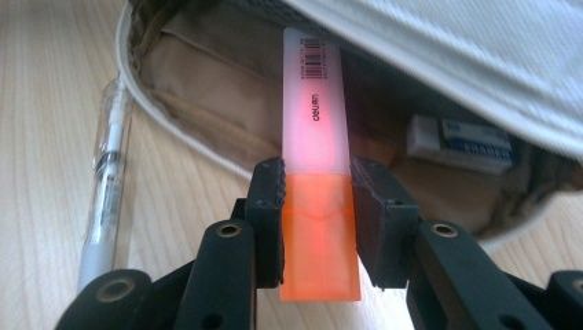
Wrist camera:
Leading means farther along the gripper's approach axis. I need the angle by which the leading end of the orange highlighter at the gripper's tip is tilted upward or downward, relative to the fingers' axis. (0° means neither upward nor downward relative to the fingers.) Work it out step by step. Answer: Ends: upper x=313, y=25; lower x=320, y=300
Axis, lower to upper (right, down, forward): x=0.01, y=-0.89, z=0.45
Fingers: x=-0.01, y=-0.31, z=0.95
Result: Up by 45 degrees
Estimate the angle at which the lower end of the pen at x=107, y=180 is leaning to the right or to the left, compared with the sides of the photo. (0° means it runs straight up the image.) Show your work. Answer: Ends: lower x=95, y=289; upper x=119, y=77
Result: Left by 6 degrees
